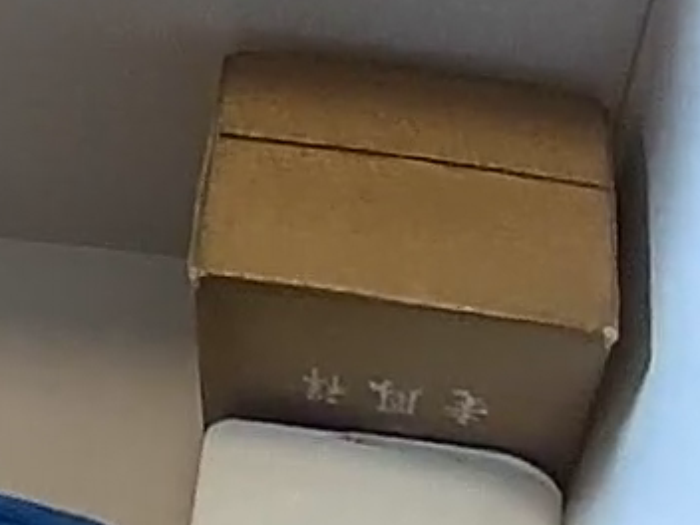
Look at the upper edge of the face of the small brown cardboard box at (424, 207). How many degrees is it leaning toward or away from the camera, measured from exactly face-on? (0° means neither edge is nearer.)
Away by 38 degrees.
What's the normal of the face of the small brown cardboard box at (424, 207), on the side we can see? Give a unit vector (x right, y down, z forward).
x=0.04, y=-0.58, z=-0.81
